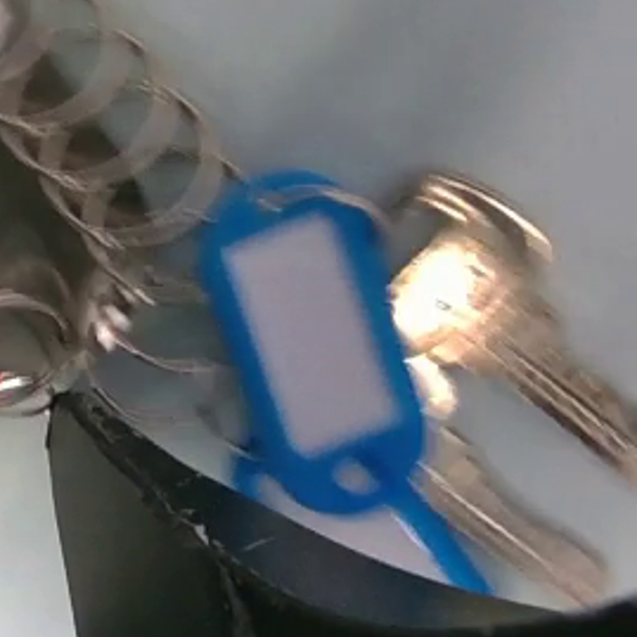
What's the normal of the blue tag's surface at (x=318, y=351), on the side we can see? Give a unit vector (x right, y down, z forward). (0.12, 0.22, -0.97)
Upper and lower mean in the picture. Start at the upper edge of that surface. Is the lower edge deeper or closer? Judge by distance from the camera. Deeper
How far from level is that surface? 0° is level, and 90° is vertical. 10 degrees
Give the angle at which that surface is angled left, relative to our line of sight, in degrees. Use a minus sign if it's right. -7
